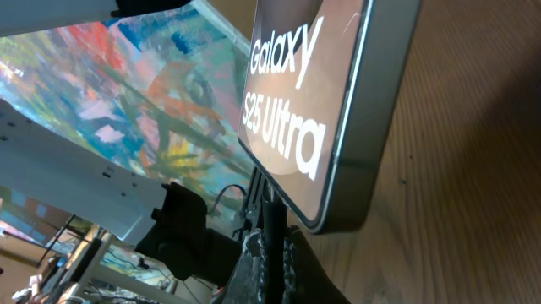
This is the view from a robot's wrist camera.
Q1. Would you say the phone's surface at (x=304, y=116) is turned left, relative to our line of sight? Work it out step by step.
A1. Normal (right, down, forward): [-0.95, -0.10, -0.29]
Result: yes

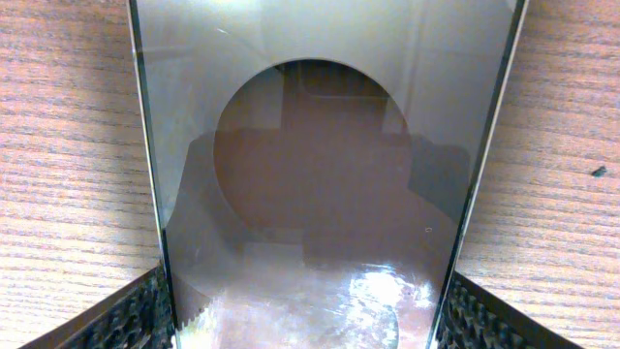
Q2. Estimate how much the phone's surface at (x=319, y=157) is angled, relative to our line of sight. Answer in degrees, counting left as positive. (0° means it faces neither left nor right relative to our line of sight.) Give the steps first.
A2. Normal (right, down, forward): [0.00, 0.33, -0.94]
Result: -2

